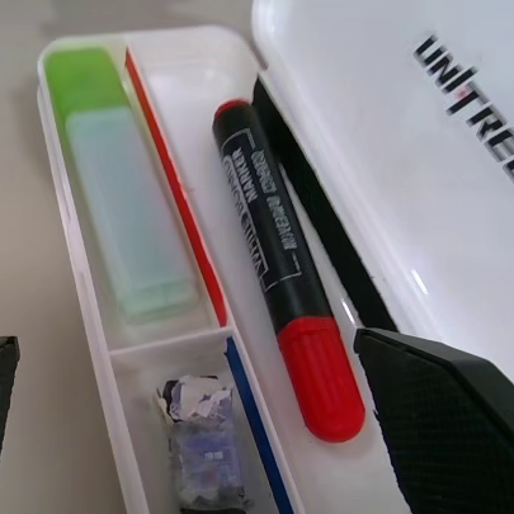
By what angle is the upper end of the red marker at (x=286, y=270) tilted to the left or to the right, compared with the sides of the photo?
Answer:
left by 19°
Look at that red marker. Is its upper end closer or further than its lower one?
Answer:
further
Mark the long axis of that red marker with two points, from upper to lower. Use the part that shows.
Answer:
(x=228, y=102) and (x=344, y=441)
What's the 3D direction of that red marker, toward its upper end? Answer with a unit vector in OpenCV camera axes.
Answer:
x=-0.27, y=-0.84, z=0.48
